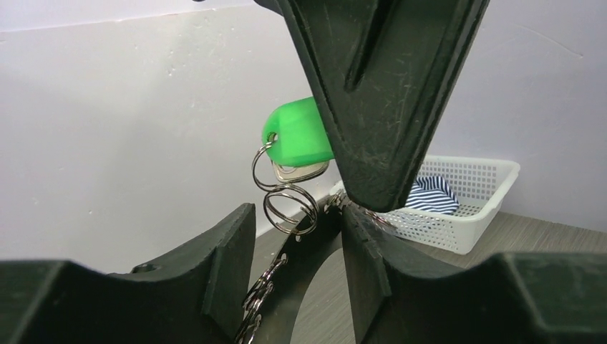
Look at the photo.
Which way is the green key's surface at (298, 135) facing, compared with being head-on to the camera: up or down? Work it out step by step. Normal (right, down, forward): [-0.34, -0.17, -0.92]
Result: Up
